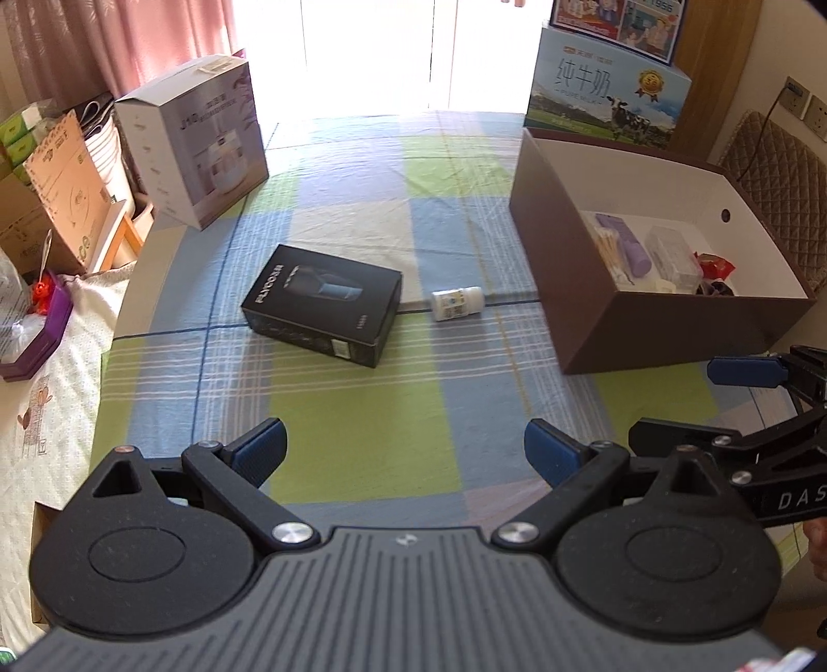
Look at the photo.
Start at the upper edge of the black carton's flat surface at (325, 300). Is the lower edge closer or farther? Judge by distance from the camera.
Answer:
closer
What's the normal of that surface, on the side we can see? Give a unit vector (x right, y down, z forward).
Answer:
x=0.05, y=-0.50, z=-0.86
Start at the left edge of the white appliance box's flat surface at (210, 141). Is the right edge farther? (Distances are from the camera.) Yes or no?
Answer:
yes
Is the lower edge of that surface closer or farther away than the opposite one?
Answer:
farther away
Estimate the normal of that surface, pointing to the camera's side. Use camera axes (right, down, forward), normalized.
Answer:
x=0.87, y=0.44, z=-0.22
